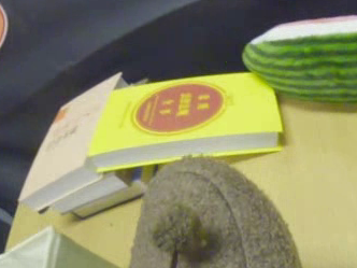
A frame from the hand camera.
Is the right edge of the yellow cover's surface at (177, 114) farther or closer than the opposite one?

closer

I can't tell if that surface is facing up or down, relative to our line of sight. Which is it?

up

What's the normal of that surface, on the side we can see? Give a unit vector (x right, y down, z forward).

(-0.17, -0.76, -0.63)

